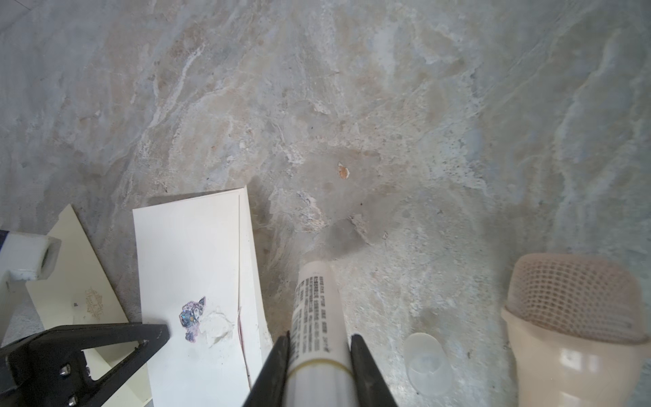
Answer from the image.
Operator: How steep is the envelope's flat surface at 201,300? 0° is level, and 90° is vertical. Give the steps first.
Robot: Normal (right, down, forward): x=-0.22, y=-0.10, z=-0.97
Up: x=-0.24, y=-0.10, z=-0.97
Result: 1 deg
